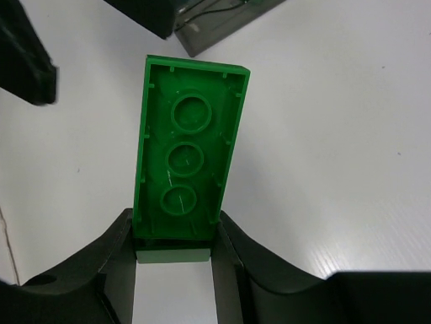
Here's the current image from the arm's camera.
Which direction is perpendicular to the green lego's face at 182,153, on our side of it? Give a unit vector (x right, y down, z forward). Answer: (0.16, 0.33, -0.93)
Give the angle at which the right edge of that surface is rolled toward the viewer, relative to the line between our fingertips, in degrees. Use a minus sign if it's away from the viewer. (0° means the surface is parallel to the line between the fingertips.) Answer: -3
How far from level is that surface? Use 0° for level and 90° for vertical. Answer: 39 deg
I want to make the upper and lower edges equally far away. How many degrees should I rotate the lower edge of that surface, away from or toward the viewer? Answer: turn it toward the viewer by 18 deg
